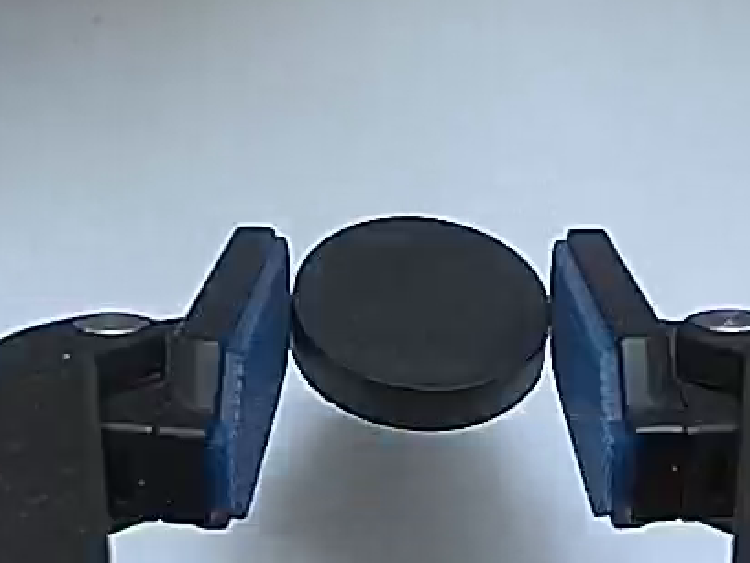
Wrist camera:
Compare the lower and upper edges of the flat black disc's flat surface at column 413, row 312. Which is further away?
upper
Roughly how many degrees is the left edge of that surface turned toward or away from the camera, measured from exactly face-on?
5 deg toward
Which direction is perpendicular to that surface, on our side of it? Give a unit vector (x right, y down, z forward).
x=0.05, y=-0.70, z=-0.71
